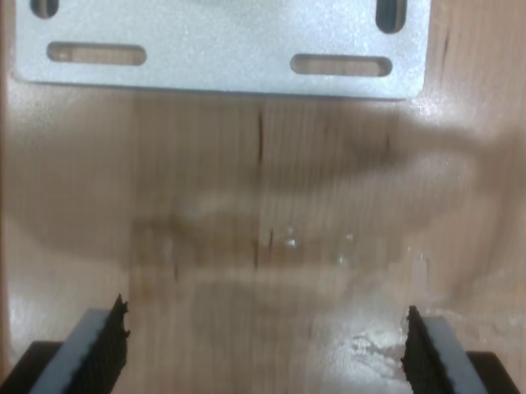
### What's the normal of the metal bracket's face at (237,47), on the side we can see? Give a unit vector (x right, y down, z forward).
(-0.02, 0.18, -0.98)

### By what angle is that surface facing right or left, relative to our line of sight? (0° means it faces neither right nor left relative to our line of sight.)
4° left.

